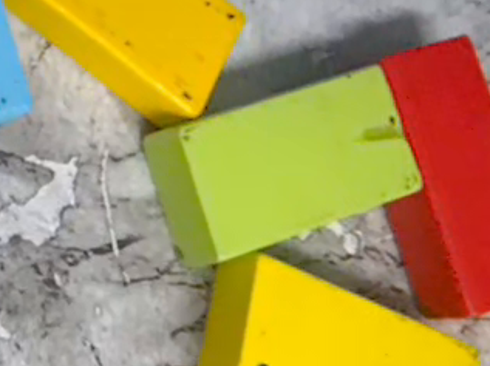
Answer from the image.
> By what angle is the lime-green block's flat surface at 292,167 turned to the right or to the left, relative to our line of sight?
41° right
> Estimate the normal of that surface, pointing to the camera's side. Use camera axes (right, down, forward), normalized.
x=0.62, y=-0.11, z=-0.78
